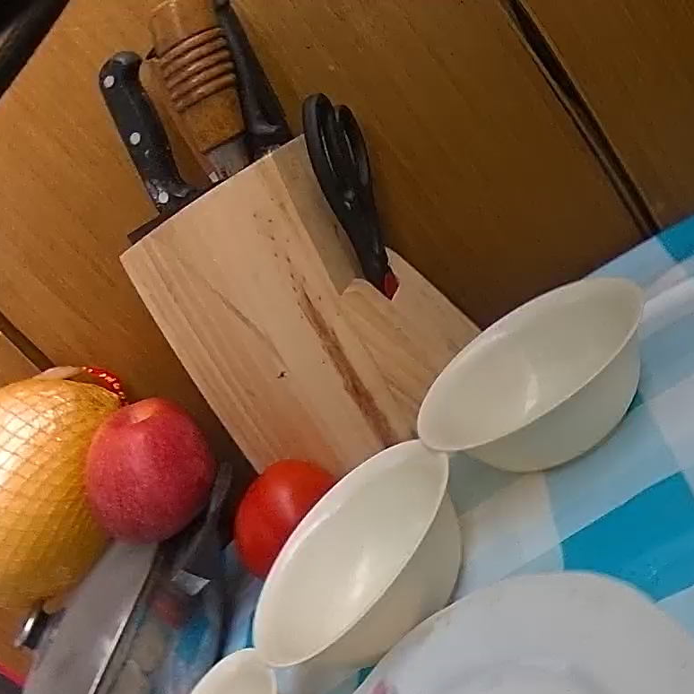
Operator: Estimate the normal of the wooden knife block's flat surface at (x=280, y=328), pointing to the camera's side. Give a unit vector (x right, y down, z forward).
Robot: x=-0.28, y=0.48, z=-0.83
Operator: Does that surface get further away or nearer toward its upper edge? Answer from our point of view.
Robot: nearer
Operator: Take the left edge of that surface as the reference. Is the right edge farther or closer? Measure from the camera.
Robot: closer
